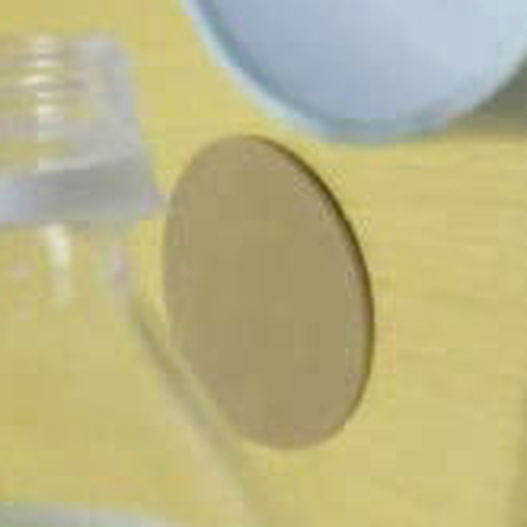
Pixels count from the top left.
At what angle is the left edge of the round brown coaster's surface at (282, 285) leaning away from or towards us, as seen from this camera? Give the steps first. Normal (right, down, forward): x=-0.81, y=0.16, z=-0.56
Result: 54° away.
